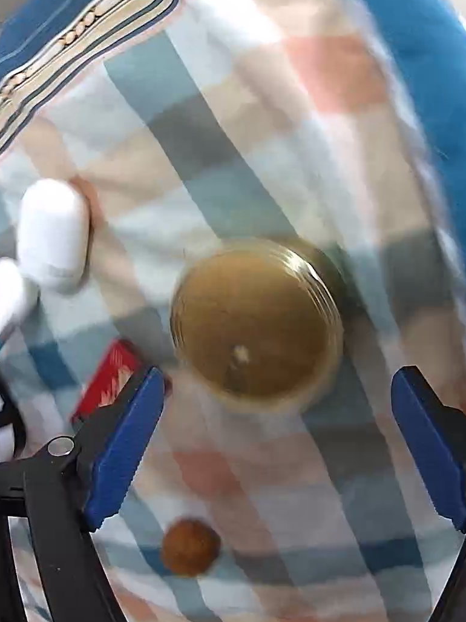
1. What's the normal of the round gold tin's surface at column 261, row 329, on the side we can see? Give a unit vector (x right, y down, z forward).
(-0.34, 0.29, -0.89)
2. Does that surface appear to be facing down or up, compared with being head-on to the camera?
down
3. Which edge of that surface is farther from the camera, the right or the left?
left
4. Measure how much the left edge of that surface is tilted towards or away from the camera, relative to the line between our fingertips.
14 degrees away
